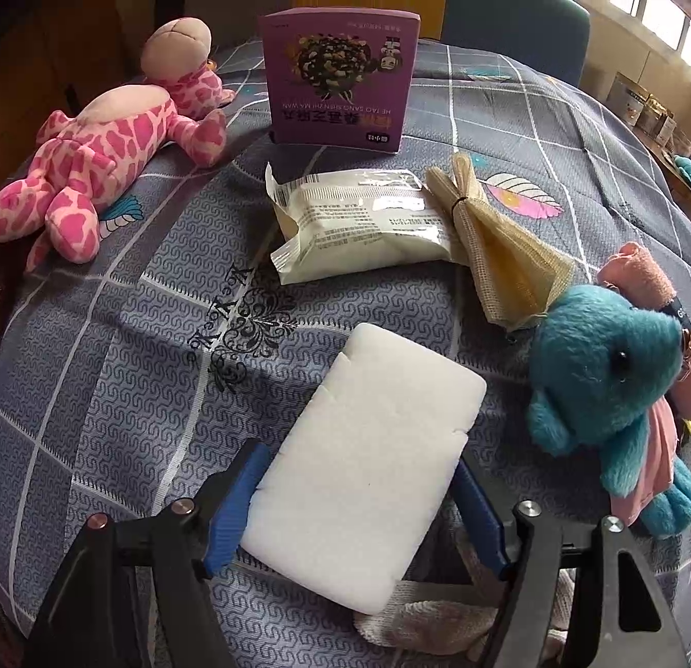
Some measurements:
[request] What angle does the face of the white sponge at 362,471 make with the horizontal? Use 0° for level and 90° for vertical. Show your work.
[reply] Normal (right, down, forward): [-0.01, -0.49, -0.87]
Up: [0.03, -0.48, -0.88]
Result: 2 deg
